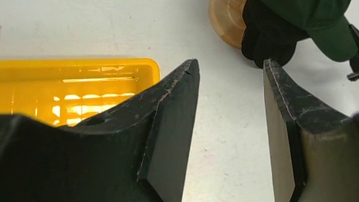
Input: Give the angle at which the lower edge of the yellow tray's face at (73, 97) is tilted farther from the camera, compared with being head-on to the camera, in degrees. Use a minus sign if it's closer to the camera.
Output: -8
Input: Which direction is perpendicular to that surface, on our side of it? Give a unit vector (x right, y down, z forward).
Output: x=0.32, y=-0.13, z=-0.94
